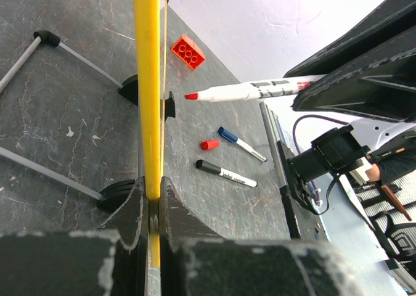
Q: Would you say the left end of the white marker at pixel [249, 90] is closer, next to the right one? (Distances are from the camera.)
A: Yes.
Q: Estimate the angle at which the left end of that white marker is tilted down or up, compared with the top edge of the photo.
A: Down by 7°.
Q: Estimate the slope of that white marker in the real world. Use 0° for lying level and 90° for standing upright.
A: 38°.
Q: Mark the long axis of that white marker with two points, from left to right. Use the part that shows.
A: [185, 98] and [324, 81]
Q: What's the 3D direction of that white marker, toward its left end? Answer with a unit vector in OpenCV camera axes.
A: [-0.92, 0.15, -0.36]
